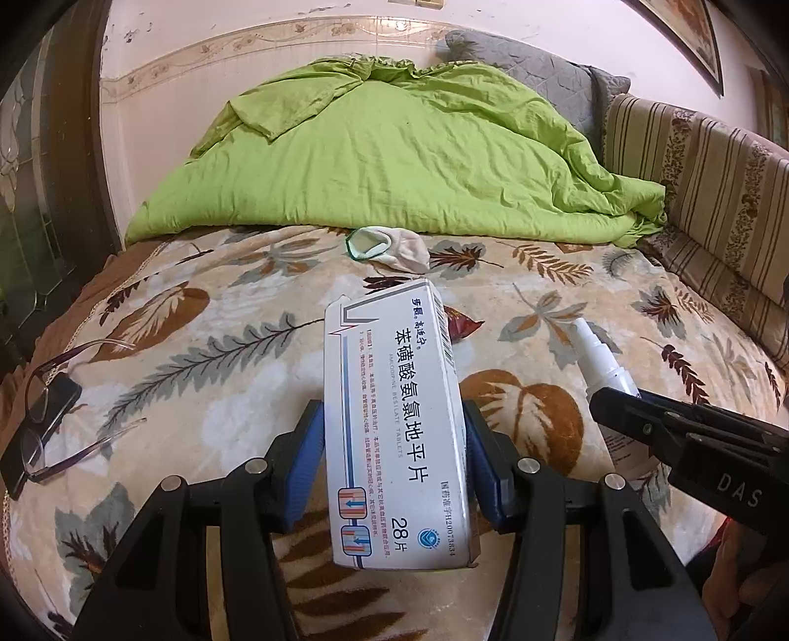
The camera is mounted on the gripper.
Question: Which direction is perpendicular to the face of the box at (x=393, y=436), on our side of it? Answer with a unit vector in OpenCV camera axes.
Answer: (-0.37, -0.51, -0.78)

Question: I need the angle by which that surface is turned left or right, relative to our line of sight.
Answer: 22° left

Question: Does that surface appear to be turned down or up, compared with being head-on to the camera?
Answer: up

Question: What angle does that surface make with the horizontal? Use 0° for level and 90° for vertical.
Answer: 32°

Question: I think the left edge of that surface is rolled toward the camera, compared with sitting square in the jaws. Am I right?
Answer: no

